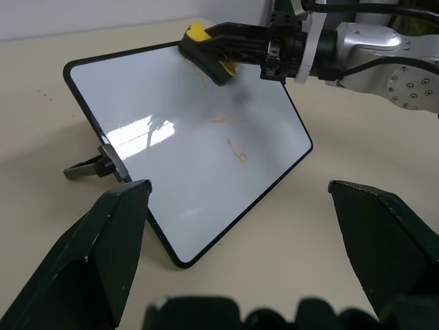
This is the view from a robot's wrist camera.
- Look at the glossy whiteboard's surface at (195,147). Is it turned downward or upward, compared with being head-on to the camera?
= up
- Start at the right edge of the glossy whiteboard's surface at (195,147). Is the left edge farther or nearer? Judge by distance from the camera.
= nearer
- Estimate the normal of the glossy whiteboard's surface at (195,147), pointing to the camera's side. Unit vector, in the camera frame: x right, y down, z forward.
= x=0.59, y=-0.22, z=-0.78
